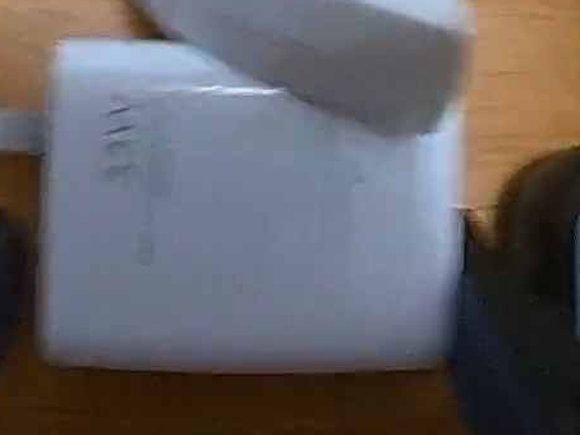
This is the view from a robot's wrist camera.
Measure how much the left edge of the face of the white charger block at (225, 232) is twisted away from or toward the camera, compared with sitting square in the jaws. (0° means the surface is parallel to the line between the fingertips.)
2° toward the camera.

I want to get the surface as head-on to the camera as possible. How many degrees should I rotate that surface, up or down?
Turn it 5° up.

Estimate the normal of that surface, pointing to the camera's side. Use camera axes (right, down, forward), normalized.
x=0.15, y=0.07, z=-0.99

